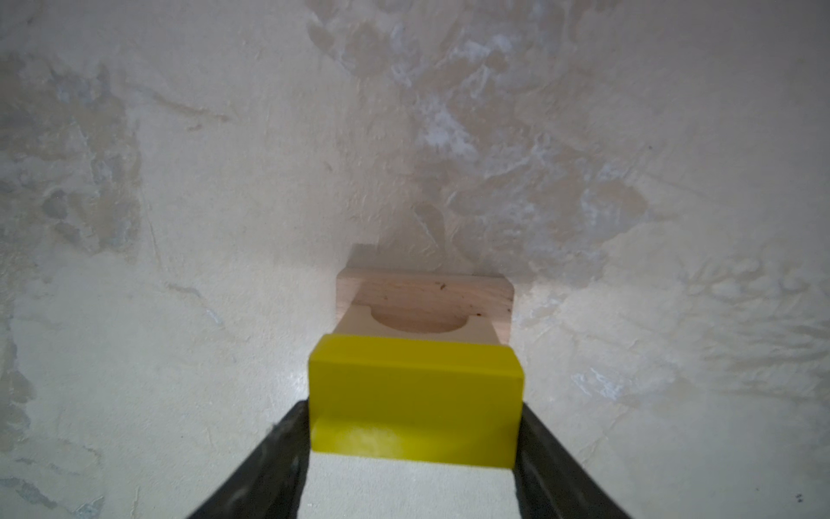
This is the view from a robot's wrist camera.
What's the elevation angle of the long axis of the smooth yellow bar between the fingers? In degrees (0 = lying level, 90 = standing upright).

0°

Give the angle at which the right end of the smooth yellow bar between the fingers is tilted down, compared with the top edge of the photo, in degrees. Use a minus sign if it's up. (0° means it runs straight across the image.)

4

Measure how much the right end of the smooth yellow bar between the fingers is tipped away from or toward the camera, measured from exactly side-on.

toward by 2°

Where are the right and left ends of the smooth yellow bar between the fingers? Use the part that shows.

[526, 410] and [302, 394]

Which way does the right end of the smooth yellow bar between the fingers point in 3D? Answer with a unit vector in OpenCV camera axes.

x=1.00, y=0.04, z=-0.04

